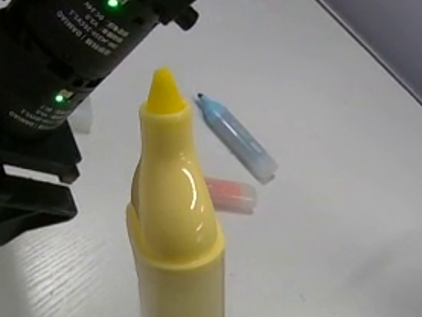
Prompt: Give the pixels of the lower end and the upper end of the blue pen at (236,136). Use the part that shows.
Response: (273,177) and (197,95)

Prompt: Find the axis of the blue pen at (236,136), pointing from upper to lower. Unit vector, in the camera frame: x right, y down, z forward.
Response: [0.67, 0.71, -0.21]

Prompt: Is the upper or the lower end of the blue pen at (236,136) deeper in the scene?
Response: upper

